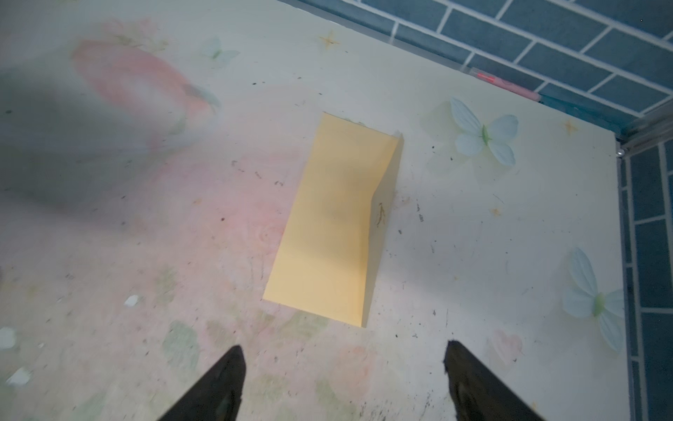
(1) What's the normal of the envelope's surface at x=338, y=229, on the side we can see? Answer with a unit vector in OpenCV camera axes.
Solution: [0.12, -0.30, -0.95]
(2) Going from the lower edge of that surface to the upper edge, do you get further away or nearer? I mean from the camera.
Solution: further away
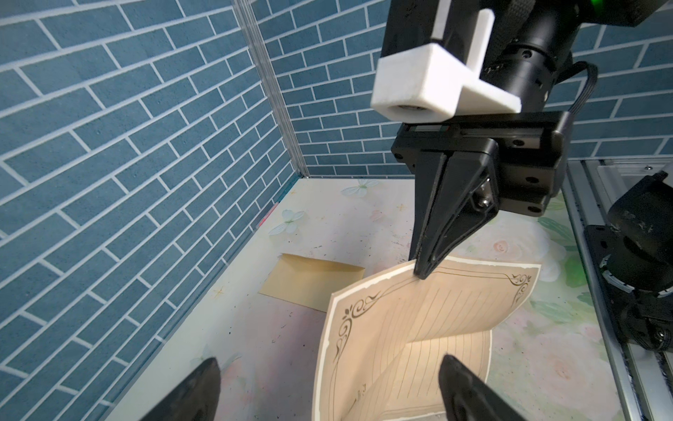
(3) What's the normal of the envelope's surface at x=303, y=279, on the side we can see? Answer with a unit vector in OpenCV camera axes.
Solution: [-0.25, -0.76, -0.60]
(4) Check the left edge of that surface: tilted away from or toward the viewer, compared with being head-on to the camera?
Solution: away
